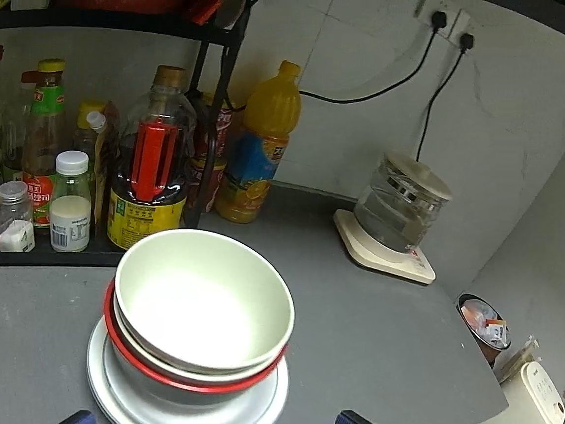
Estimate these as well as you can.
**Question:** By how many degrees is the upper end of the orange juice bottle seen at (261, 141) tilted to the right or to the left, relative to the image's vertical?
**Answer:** right by 21 degrees

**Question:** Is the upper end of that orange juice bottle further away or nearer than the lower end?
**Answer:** nearer

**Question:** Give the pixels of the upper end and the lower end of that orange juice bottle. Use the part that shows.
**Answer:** (291, 62) and (232, 221)

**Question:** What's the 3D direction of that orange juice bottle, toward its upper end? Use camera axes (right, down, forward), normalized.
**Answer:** x=0.37, y=-0.84, z=-0.39

